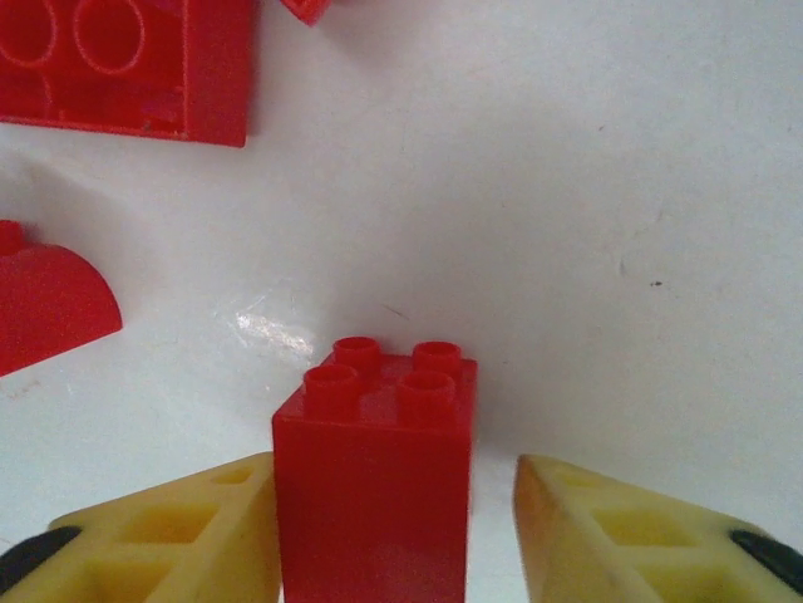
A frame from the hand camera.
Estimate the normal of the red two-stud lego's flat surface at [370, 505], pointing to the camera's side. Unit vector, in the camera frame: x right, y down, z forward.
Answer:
x=-0.14, y=0.26, z=-0.96
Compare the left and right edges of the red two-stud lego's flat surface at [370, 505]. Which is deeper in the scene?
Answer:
the left edge
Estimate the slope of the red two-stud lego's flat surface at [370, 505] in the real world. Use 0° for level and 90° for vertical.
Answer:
3 degrees
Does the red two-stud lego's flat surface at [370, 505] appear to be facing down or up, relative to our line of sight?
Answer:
down
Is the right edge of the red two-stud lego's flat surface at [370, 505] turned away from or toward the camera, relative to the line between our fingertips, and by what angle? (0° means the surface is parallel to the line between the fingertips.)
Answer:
toward the camera by 8 degrees
